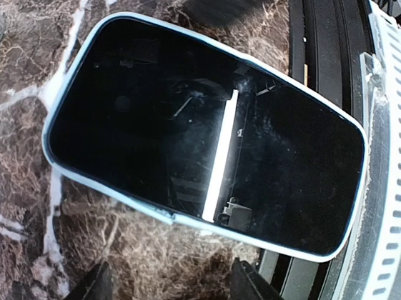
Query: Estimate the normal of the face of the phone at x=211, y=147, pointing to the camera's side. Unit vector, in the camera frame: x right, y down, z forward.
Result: x=0.22, y=-0.09, z=-0.97
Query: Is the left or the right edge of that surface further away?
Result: Right
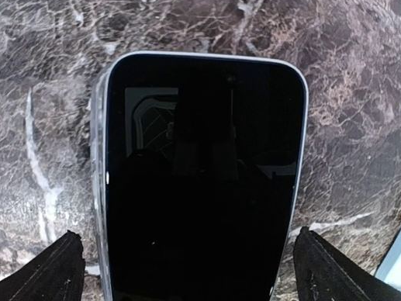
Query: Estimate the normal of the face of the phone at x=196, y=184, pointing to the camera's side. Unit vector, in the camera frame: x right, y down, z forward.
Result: x=0.14, y=0.20, z=-0.97
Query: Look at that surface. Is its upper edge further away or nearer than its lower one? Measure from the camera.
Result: Nearer
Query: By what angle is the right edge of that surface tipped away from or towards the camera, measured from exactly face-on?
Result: 7° away
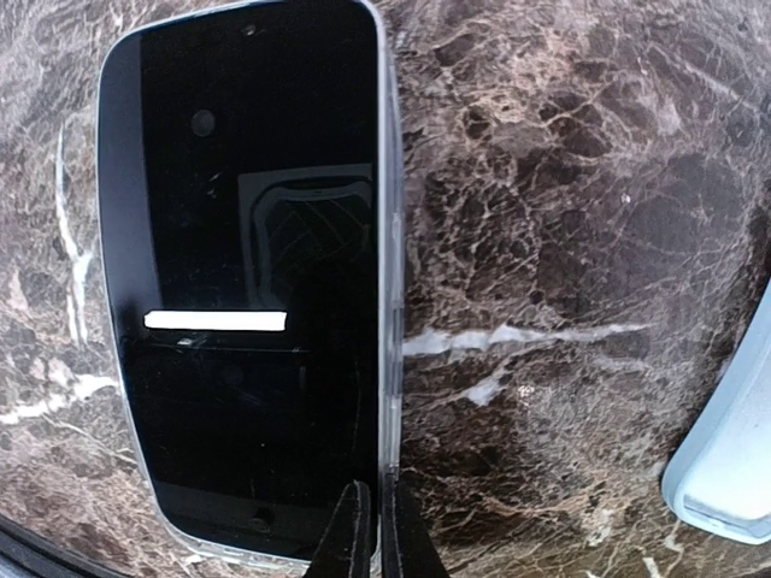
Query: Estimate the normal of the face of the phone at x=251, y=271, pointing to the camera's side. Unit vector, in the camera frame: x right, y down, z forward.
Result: x=-0.09, y=0.19, z=-0.98
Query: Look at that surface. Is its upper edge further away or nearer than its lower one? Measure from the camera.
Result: Nearer
